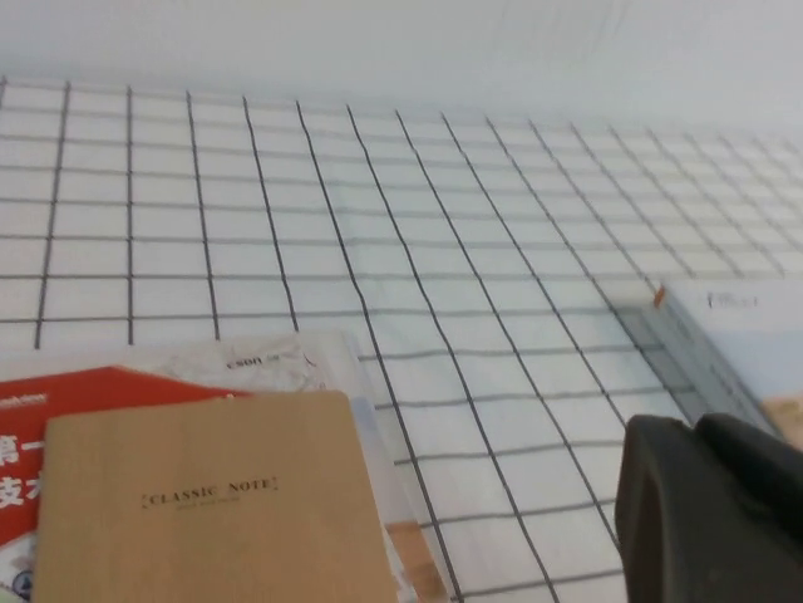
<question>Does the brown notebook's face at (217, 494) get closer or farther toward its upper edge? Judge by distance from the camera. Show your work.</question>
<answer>Normal (right, down, forward): x=0.15, y=-0.74, z=-0.65
Result: Farther</answer>
